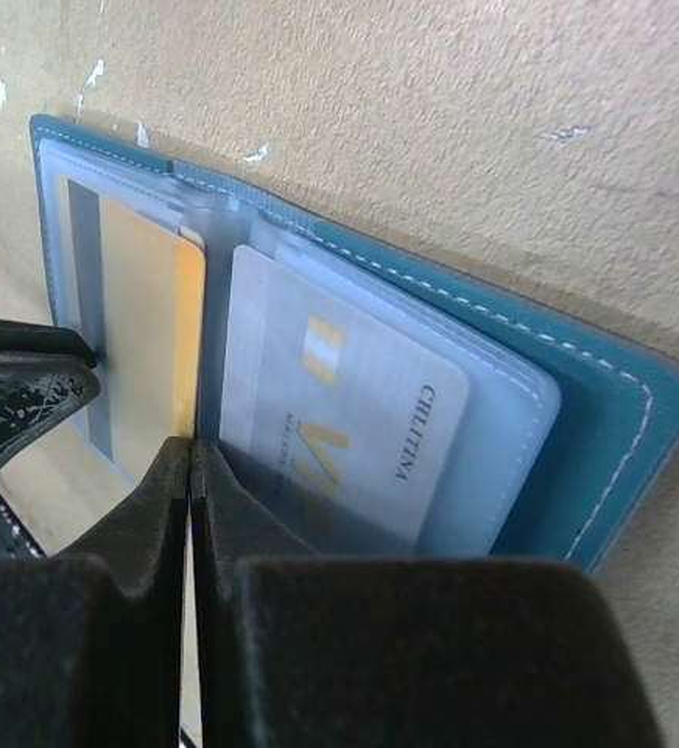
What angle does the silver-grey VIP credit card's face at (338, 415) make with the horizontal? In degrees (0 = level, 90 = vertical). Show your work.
Normal (right, down, forward): [-0.63, 0.30, -0.72]
Up: [-0.60, 0.34, -0.72]
Result: 3 deg
